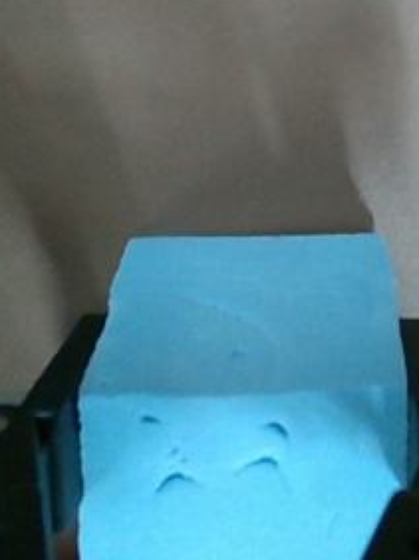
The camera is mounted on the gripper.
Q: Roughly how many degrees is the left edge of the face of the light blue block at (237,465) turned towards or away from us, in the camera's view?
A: 7° away
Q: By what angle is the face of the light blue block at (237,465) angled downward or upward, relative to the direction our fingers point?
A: 9° down
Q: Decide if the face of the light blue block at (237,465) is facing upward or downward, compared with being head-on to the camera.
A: down
